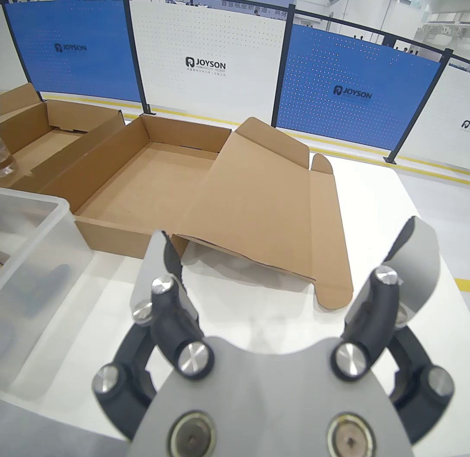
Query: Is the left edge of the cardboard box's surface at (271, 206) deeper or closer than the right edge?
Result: Closer
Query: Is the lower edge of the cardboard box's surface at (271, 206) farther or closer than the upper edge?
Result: Closer
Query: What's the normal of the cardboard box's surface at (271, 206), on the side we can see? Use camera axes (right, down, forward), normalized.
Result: [0.29, -0.57, -0.77]
